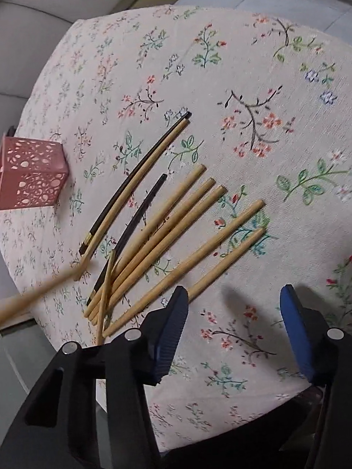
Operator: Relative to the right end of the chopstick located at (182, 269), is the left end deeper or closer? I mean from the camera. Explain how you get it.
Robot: Ends: left (104, 337); right (263, 201)
Axis, right to left (right, down, forward): (-0.60, 0.59, 0.54)
Result: Deeper.
